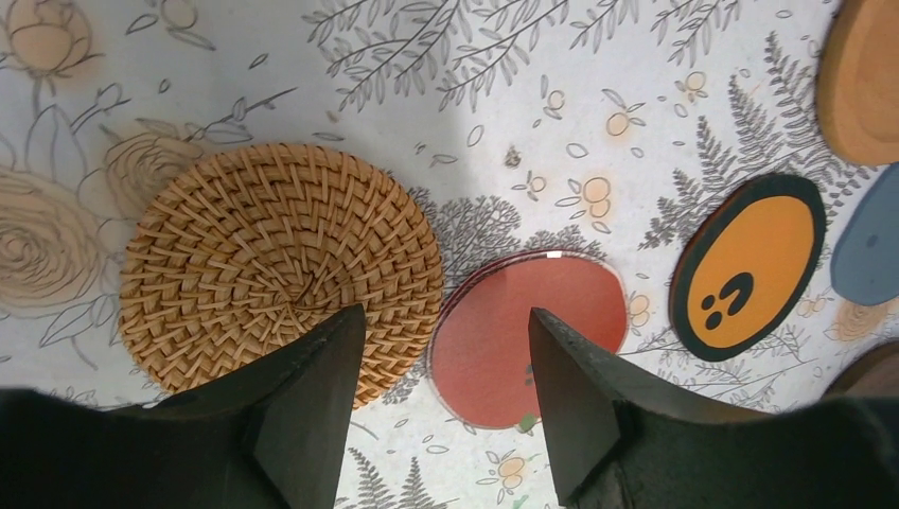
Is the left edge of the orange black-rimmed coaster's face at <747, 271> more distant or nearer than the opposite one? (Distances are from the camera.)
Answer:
nearer
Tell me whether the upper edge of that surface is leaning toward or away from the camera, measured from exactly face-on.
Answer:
toward
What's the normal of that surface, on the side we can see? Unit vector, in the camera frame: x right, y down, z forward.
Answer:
(0.28, 0.36, -0.89)
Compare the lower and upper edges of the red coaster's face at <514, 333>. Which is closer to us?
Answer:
upper
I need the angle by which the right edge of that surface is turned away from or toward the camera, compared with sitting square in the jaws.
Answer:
away by 16°
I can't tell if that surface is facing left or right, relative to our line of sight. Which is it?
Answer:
right
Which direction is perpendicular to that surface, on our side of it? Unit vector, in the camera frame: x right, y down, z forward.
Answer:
(0.27, 0.35, -0.90)
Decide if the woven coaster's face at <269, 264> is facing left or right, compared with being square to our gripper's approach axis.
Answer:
right
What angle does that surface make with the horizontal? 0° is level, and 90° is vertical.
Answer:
4°
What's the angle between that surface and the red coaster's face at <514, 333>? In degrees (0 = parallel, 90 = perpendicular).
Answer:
3°
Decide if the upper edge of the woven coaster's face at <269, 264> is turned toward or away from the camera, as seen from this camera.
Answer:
toward
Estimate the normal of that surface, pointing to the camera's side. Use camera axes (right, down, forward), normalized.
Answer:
(0.23, 0.33, -0.92)
